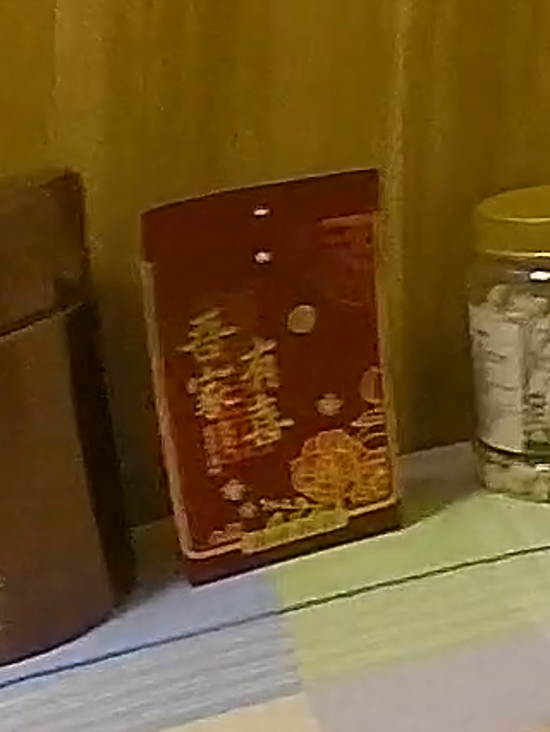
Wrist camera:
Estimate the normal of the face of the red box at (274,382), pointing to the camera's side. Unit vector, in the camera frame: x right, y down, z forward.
[0.14, 0.23, -0.96]

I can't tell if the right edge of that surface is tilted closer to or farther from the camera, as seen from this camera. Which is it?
Farther.

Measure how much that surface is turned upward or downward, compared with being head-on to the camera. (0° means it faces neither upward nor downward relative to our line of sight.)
14 degrees down.

